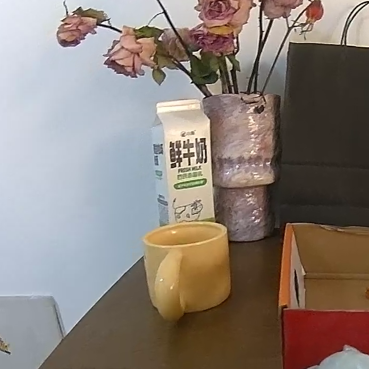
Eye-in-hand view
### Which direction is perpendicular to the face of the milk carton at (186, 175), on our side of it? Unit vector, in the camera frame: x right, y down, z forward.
(0.32, 0.10, -0.94)

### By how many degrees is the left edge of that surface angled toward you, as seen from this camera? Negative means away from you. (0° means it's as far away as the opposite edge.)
19

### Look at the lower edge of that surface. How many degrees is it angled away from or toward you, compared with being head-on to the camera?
Away by 5°

